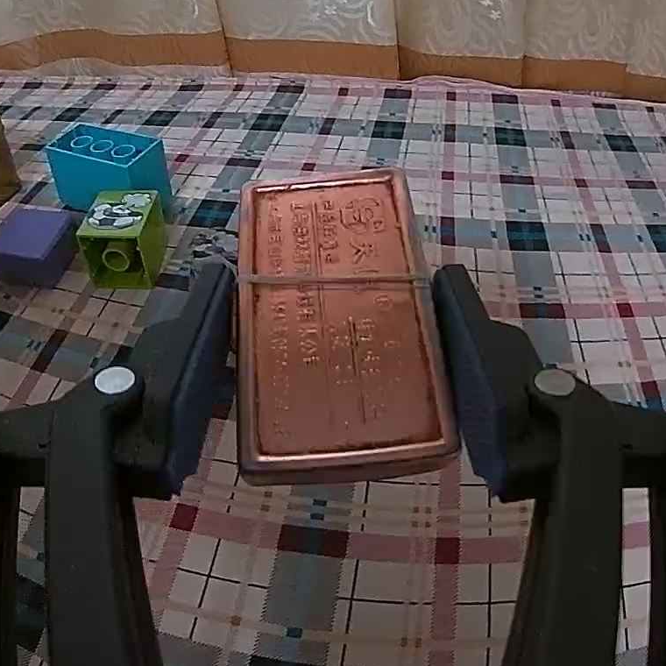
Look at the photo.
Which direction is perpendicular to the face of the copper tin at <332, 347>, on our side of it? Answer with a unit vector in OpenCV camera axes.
x=-0.06, y=-0.40, z=-0.92
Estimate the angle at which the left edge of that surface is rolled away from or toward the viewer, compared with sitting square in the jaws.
4° away
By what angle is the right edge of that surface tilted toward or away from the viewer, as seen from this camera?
3° toward
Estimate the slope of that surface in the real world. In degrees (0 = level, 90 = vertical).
17°
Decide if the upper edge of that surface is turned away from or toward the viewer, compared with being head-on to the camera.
Away
